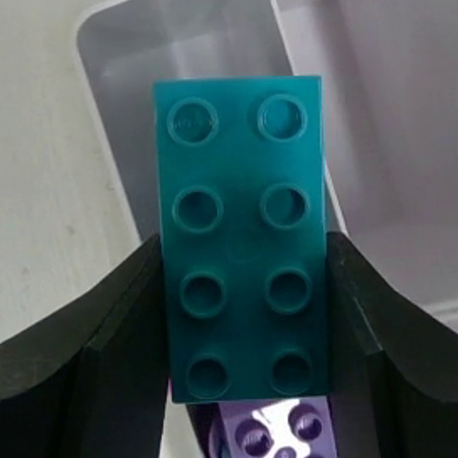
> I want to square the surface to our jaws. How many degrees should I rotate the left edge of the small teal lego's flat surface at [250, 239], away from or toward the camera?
Turn it away from the camera by 3 degrees.
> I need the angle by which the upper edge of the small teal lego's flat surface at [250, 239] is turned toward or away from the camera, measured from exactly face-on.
Toward the camera by 12 degrees.
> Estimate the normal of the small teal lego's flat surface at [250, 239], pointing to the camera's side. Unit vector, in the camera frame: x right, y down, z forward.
(-0.02, 0.19, -0.98)
